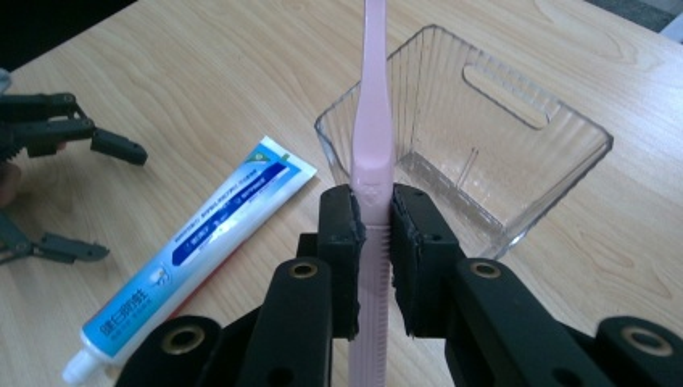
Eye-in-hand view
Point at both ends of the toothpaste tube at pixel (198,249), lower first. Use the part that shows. (69,383) and (293,149)
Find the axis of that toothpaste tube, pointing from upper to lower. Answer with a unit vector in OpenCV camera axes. x=-0.57, y=0.71, z=-0.41
